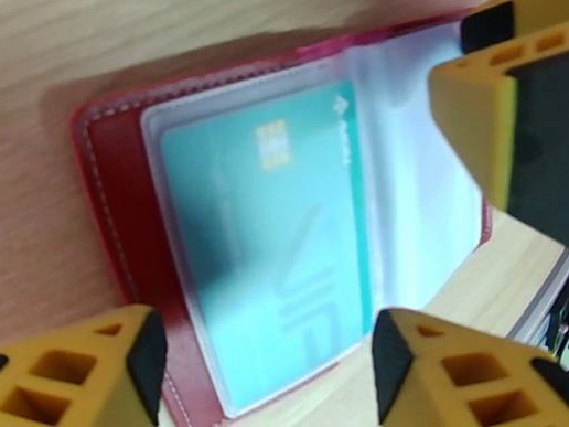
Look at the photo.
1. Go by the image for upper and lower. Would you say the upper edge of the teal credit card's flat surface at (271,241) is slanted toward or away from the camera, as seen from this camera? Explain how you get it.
Normal (right, down, forward): [0.56, 0.27, -0.78]
Result: toward
